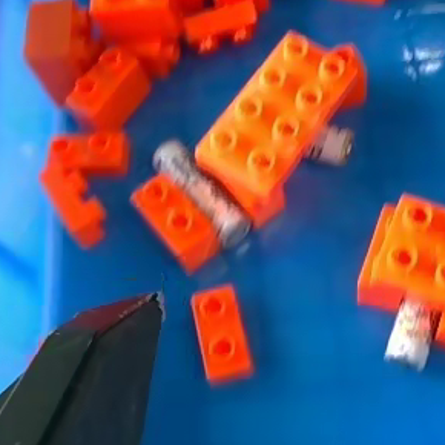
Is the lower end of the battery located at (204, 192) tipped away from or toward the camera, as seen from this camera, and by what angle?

31 deg toward the camera

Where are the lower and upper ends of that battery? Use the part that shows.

(245, 237) and (161, 144)

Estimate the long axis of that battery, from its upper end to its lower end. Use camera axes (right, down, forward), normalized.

x=0.59, y=0.66, z=-0.46

